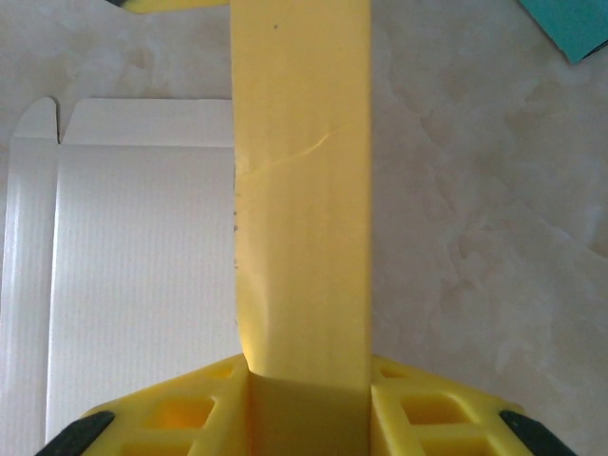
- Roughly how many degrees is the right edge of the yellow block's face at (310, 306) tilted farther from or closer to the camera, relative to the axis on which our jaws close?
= 6 degrees closer to the camera
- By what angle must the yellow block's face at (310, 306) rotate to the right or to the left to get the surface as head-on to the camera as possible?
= Turn it 5 degrees to the right
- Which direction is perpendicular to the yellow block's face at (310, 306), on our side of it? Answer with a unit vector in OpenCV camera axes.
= x=-0.11, y=-0.02, z=-0.99
